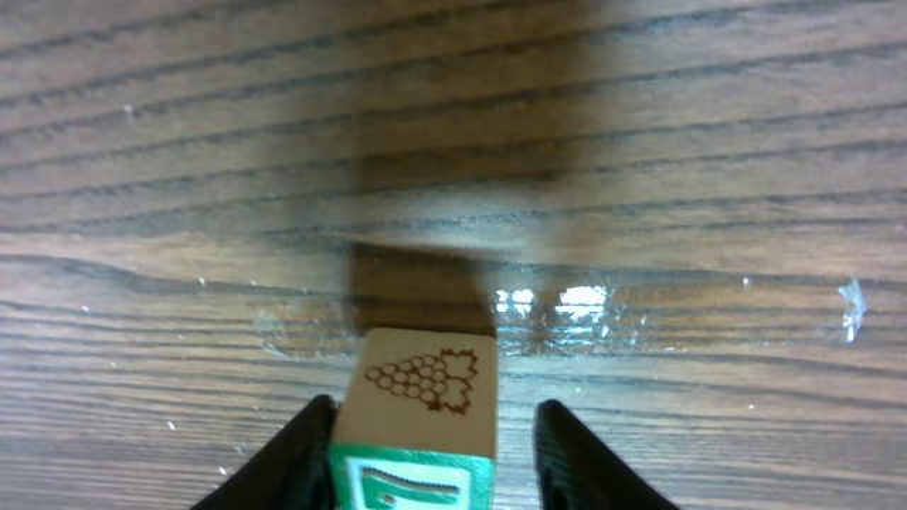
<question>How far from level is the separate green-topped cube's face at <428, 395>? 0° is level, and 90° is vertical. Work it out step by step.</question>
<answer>Normal (right, down, forward): [0.01, -0.83, -0.56]
Up: [-0.09, 0.51, -0.85]
Result: 87 degrees</answer>
